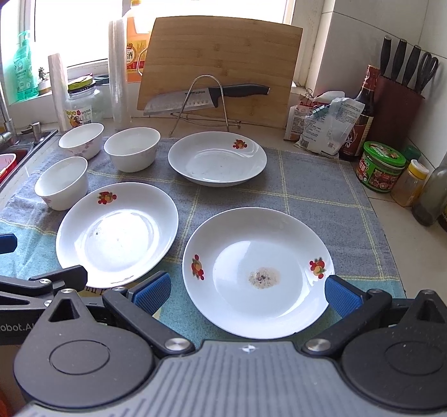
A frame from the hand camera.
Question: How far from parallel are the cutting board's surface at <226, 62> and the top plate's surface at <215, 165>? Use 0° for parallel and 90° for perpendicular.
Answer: 68 deg

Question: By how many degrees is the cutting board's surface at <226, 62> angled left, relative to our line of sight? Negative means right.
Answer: 10

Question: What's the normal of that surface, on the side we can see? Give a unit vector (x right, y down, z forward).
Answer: x=-0.18, y=0.36, z=-0.91

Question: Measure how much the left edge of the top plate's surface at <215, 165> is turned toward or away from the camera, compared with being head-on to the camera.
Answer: Toward by 3 deg

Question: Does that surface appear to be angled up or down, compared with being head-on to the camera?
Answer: Up

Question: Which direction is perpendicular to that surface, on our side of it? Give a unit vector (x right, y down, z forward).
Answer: x=0.05, y=-0.71, z=-0.71

